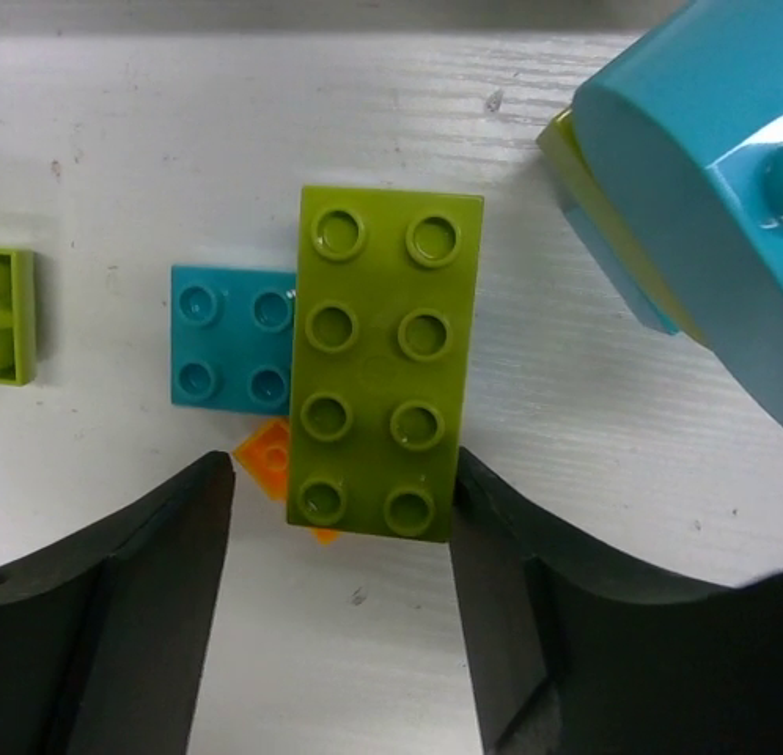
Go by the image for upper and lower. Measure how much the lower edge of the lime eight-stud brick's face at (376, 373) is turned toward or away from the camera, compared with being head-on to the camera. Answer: 11 degrees away from the camera.
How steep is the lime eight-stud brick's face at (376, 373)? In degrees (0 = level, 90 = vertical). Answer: 1 degree.
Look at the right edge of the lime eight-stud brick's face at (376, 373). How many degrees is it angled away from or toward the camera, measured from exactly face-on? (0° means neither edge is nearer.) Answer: 5 degrees toward the camera.
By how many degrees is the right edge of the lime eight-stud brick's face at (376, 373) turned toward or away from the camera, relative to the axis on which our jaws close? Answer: 6 degrees toward the camera.
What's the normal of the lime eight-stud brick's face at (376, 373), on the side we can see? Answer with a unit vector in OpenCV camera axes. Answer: x=-0.07, y=0.20, z=-0.98
